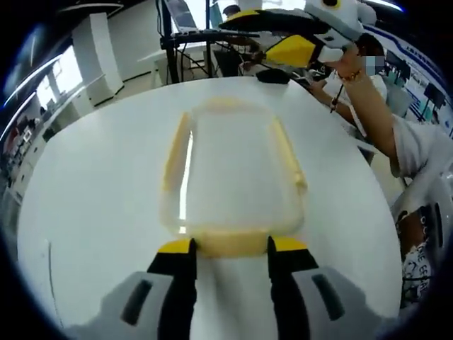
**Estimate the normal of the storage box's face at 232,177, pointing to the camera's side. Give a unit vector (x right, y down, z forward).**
x=-0.04, y=-0.59, z=-0.81

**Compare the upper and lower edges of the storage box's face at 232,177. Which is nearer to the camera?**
the lower edge

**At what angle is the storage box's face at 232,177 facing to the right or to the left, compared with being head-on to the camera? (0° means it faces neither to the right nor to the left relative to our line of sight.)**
0°

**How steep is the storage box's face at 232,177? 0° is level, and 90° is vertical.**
1°

